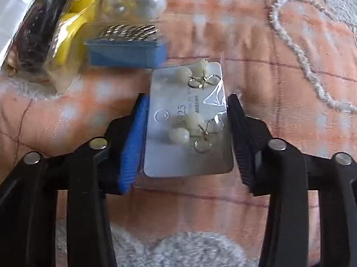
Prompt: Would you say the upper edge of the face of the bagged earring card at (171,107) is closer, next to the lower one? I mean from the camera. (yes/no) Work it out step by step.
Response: Normal (right, down, forward): (-0.13, -0.24, -0.96)
Result: No

